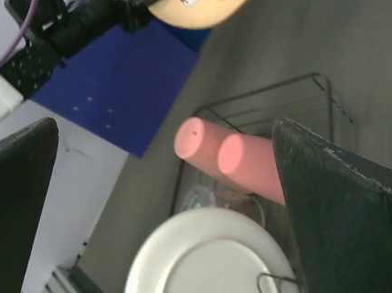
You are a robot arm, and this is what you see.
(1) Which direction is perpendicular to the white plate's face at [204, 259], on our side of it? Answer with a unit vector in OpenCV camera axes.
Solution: [0.24, -0.26, -0.93]
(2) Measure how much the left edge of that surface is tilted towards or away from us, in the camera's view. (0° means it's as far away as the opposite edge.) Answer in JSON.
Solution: {"direction": "towards", "degrees": 15}
